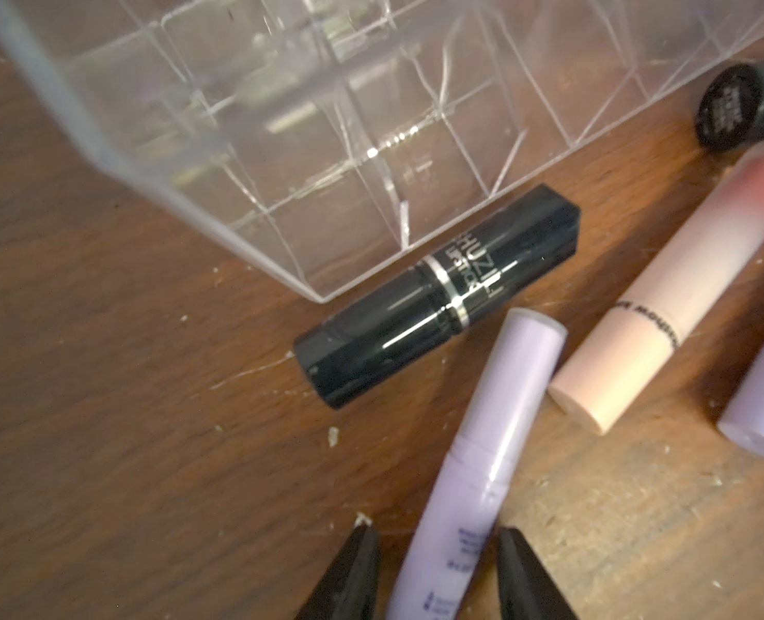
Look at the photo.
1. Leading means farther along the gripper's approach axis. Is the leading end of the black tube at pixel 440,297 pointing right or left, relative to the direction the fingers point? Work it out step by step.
Ends: right 578,208; left 310,381
Axis, left to right (right, down, forward): (0.86, -0.52, 0.02)
Fingers: (0.13, -0.39, 0.91)
Result: Right.
